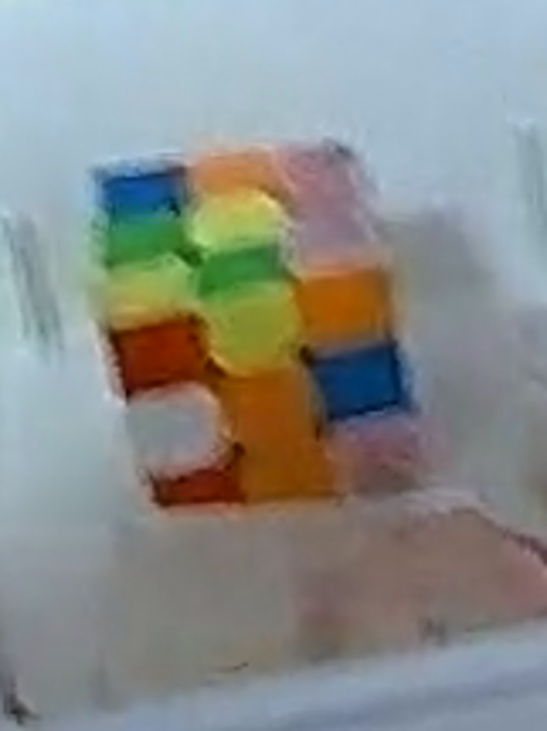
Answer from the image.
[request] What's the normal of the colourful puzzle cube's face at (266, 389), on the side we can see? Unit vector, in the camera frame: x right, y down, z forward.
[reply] [0.15, 0.52, -0.84]
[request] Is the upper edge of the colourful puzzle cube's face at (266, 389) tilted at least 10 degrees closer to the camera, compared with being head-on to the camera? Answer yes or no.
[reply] yes
